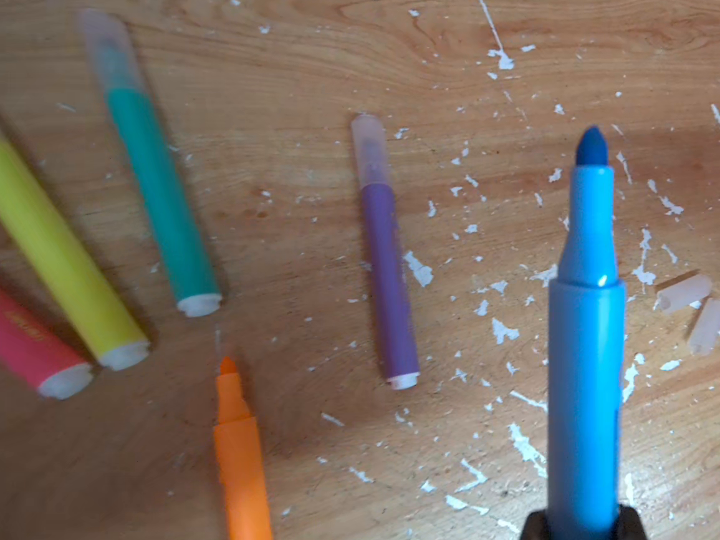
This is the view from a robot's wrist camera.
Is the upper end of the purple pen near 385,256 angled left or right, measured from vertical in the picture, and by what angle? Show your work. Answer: Ends: upper 366,114; lower 403,389
Result: 8° left
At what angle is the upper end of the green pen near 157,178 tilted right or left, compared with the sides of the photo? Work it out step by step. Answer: Ends: upper 96,9; lower 206,314
Result: 20° left
